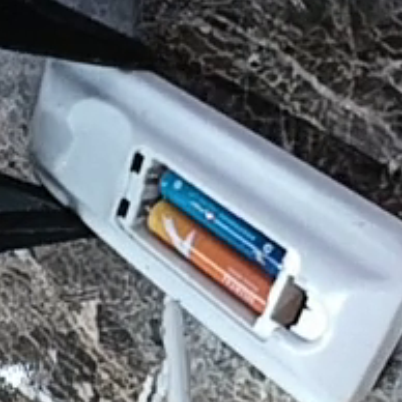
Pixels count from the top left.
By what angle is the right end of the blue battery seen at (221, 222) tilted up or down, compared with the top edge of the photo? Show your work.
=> Ends: right (283, 265); left (159, 179)
Result: 35 degrees down
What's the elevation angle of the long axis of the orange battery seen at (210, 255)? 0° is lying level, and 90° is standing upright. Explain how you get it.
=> Ends: right (270, 300); left (150, 210)
Axis, left to right (right, down, forward): x=0.68, y=0.47, z=-0.57
Up: x=-0.67, y=0.10, z=-0.74
Result: 1 degree
